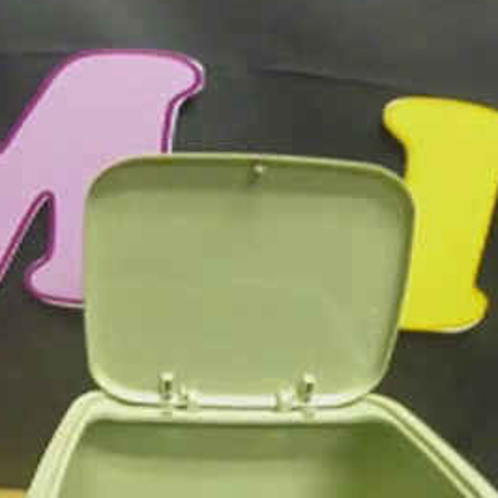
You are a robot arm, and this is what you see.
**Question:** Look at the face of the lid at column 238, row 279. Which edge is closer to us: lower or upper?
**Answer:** Upper.

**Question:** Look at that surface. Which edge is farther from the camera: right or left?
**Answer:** Right.

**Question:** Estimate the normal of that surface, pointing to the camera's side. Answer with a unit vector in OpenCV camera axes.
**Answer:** [0.17, 0.16, -0.97]

